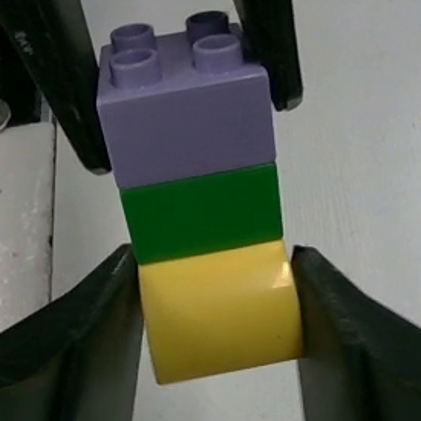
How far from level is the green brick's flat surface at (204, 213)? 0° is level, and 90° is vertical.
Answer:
50°.
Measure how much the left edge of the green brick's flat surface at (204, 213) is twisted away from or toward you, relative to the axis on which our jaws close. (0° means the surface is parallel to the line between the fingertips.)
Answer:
8° toward.
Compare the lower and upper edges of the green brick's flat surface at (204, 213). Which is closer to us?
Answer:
Upper.
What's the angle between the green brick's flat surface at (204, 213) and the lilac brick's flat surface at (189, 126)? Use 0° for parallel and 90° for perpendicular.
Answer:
5°.
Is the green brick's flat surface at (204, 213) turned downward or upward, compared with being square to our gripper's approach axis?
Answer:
Up.
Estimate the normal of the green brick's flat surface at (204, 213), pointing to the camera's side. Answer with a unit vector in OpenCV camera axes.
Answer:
[0.12, 0.49, -0.87]
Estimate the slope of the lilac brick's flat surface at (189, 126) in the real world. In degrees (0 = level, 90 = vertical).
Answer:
55°.
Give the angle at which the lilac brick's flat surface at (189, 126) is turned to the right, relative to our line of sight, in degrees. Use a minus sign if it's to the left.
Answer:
6
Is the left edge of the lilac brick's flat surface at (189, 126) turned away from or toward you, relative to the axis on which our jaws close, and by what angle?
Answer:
8° toward.
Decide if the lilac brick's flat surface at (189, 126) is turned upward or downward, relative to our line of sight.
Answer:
Down.
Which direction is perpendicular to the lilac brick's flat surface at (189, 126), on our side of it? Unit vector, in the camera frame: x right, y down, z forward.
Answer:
[0.12, 0.56, -0.82]
